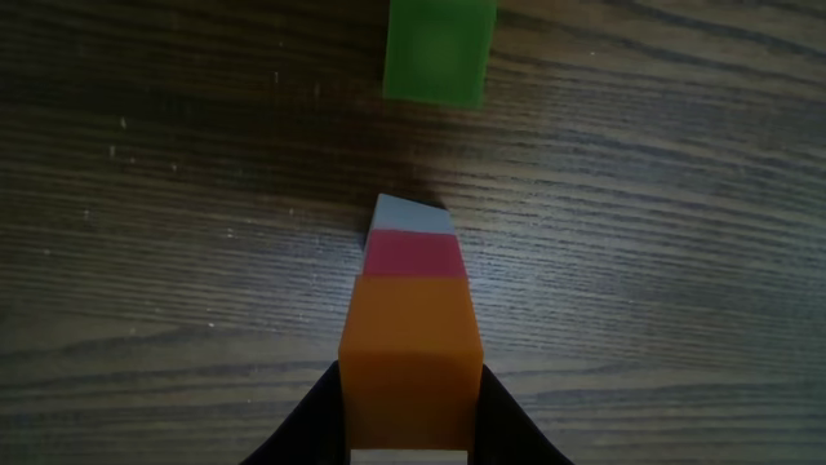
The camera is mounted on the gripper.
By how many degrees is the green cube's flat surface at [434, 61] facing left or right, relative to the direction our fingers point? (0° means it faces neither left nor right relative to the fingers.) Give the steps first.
Normal (right, down, forward): [-0.10, 0.39, -0.91]
Fingers: [0.05, -0.45, 0.89]
Result: 3 deg left

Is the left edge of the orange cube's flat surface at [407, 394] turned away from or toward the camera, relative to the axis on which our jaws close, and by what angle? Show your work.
Normal (right, down, forward): [0.02, 0.29, -0.96]
Line between the fingertips: [1.00, 0.01, -0.04]
Result: 4 deg toward the camera

